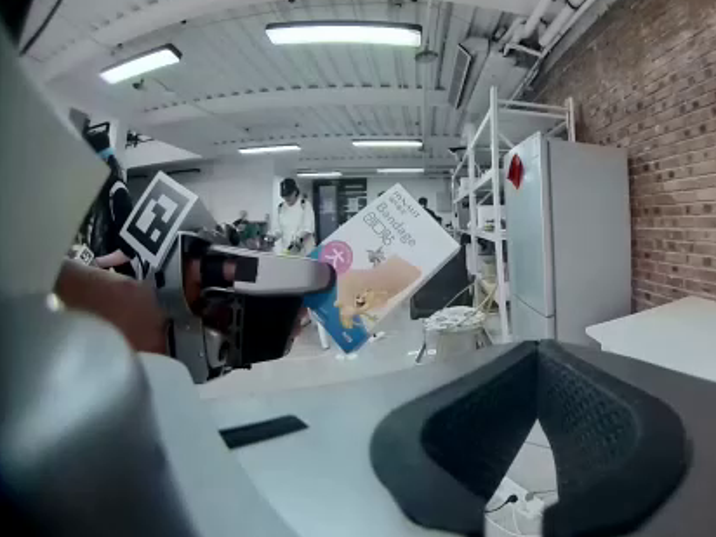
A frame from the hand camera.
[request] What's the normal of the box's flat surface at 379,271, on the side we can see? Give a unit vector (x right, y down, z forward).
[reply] (-0.26, -0.18, -0.95)
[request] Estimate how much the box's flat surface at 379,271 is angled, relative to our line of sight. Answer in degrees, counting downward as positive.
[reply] -10
